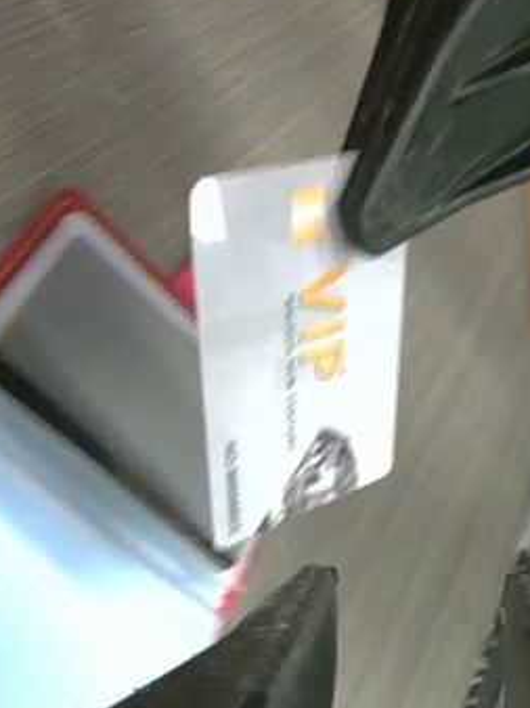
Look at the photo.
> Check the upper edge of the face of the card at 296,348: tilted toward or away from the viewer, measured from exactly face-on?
Toward
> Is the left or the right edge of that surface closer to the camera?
Left
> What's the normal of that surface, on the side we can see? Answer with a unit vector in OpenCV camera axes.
(0.59, 0.33, -0.74)
